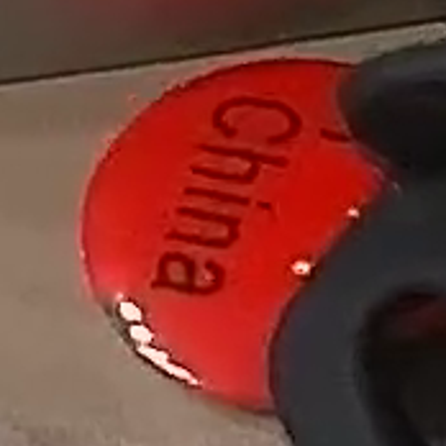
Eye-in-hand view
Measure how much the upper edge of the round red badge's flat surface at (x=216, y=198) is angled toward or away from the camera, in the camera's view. 35 degrees away
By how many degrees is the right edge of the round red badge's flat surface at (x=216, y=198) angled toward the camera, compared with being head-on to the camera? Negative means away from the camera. 5
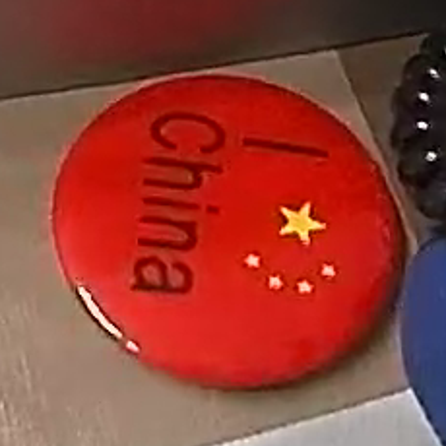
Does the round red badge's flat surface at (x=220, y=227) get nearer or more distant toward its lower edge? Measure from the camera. nearer
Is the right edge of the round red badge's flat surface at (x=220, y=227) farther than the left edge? yes
